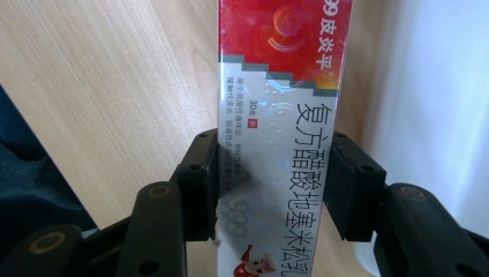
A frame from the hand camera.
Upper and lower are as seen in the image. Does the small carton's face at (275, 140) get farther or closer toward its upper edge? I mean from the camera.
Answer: Closer
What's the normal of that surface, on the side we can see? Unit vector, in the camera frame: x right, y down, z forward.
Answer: [-0.05, 0.25, -0.97]
